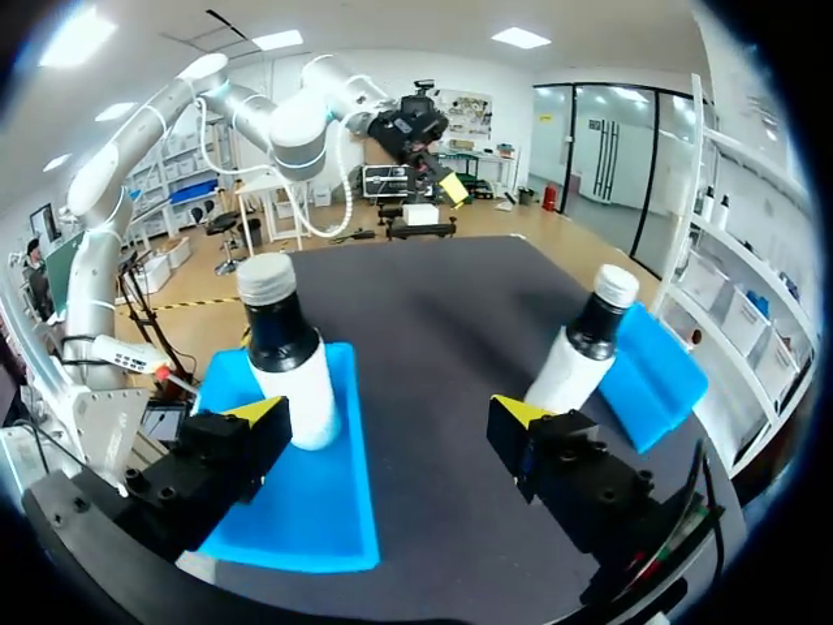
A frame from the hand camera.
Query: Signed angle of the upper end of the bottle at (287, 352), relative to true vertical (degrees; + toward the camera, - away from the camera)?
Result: -7
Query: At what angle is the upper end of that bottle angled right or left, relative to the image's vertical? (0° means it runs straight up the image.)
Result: Left by 21 degrees
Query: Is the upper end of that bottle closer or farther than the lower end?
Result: Closer
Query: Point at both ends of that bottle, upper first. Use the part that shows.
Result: (257, 255) and (328, 445)
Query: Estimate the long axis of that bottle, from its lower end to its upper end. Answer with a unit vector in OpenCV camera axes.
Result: x=-0.04, y=-0.85, z=-0.52
